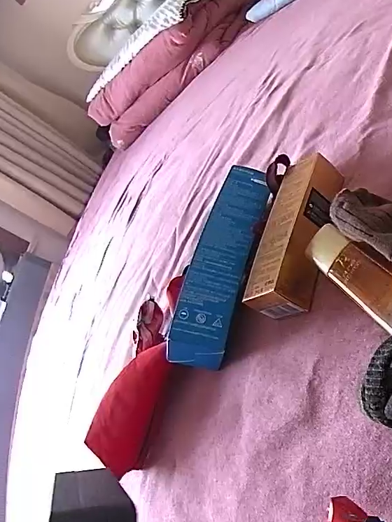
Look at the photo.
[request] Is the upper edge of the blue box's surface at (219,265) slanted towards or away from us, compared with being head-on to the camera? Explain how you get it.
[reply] Normal (right, down, forward): (0.07, -0.52, -0.85)
Result: away
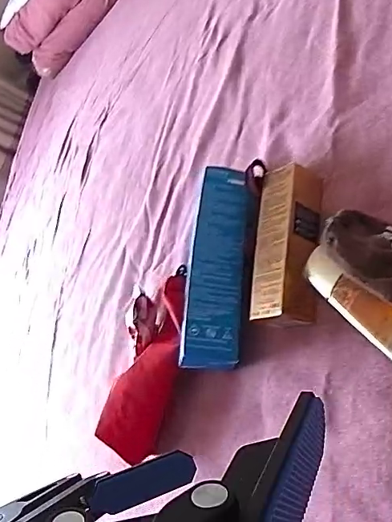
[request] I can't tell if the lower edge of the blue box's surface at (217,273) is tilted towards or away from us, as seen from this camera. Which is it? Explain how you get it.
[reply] Normal (right, down, forward): (0.11, -0.37, -0.92)
Result: towards
